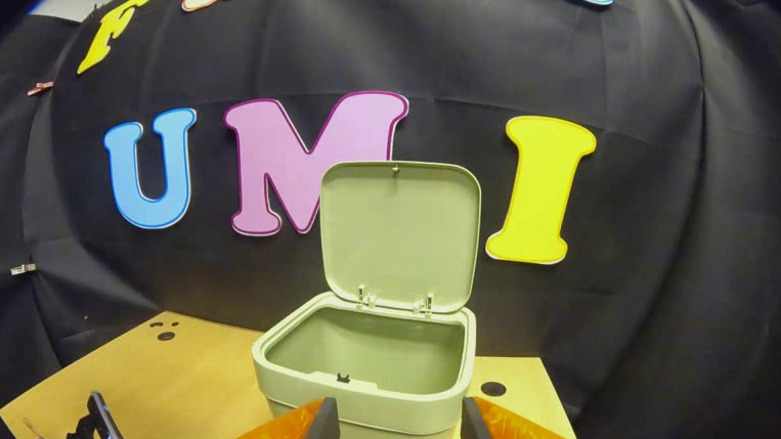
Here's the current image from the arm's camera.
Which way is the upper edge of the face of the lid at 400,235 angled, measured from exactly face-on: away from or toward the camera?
Toward the camera
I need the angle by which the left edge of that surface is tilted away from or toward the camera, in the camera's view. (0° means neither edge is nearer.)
17 degrees away from the camera
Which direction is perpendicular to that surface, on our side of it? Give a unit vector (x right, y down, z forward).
x=-0.32, y=0.18, z=-0.93
